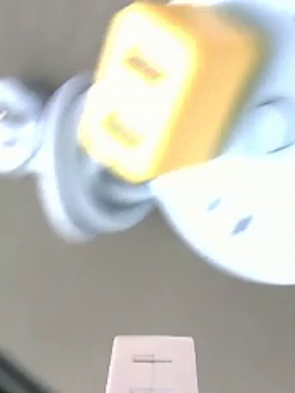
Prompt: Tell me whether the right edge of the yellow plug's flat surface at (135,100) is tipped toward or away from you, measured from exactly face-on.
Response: toward me

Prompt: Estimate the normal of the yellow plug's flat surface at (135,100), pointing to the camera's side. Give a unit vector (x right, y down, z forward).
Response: x=-0.55, y=0.18, z=-0.82

